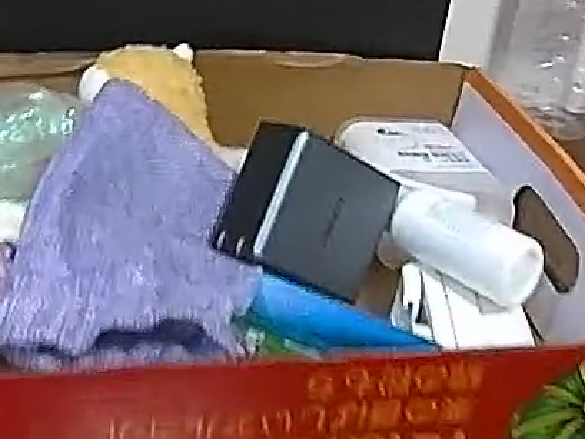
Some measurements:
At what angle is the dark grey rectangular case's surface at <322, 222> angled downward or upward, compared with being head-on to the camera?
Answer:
10 degrees down.
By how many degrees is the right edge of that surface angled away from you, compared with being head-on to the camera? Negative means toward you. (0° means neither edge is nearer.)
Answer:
38
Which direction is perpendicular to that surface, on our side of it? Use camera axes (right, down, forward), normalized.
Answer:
[0.59, 0.13, -0.80]
